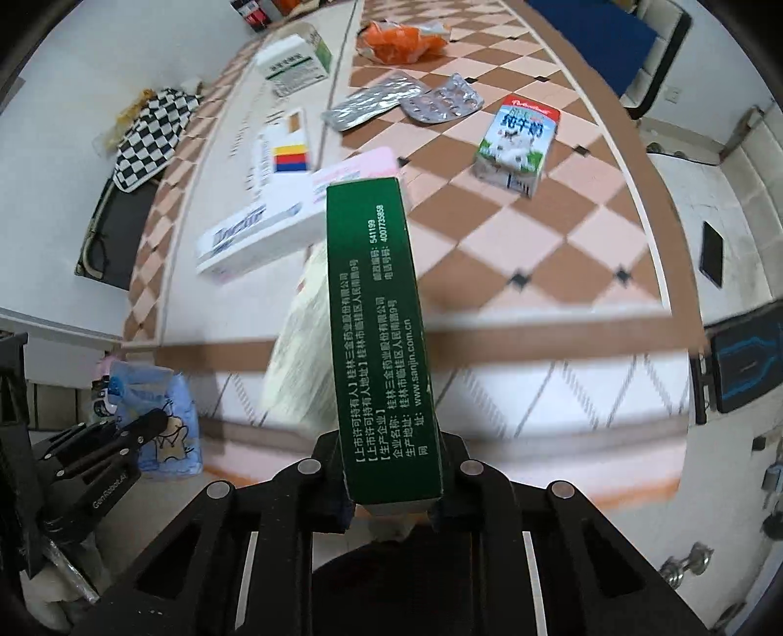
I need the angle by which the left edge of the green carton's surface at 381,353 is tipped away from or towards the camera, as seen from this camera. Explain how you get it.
Normal (right, down, forward): [-0.09, -0.26, -0.96]
Result: 7° away
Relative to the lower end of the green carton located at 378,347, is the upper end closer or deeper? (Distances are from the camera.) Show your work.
Ends: upper 364,179; lower 395,513
Axis, lower to upper (right, down, forward): [-0.10, -0.96, 0.27]
Result: Deeper
